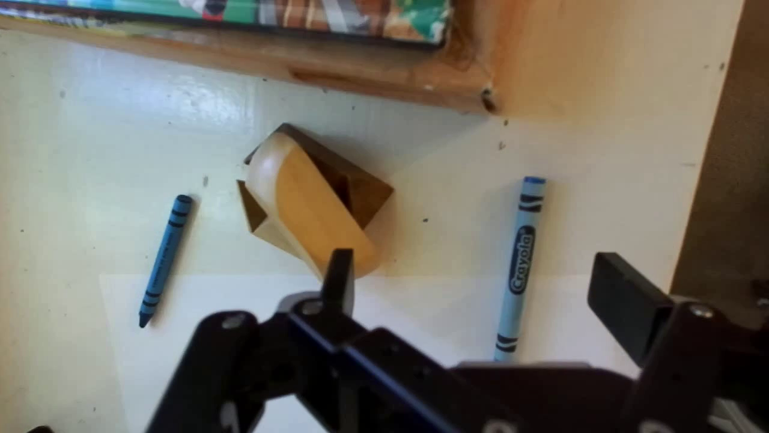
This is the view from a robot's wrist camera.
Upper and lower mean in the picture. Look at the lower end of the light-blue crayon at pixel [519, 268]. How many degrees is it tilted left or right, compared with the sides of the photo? Left by 10°.
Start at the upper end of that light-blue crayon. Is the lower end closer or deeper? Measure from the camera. Deeper.
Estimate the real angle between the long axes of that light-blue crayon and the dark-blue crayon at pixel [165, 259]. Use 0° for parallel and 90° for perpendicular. 20°.
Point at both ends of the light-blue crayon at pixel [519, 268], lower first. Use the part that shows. [504, 363] and [535, 176]
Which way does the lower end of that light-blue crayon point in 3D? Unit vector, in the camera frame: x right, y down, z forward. x=-0.09, y=0.97, z=0.23
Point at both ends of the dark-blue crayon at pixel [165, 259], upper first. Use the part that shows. [186, 194] and [142, 328]
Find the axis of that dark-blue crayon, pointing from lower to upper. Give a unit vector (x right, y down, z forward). x=0.41, y=-0.87, z=-0.27
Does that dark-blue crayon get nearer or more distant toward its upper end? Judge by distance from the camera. Nearer.
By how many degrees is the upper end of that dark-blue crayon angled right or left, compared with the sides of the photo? Right by 18°.
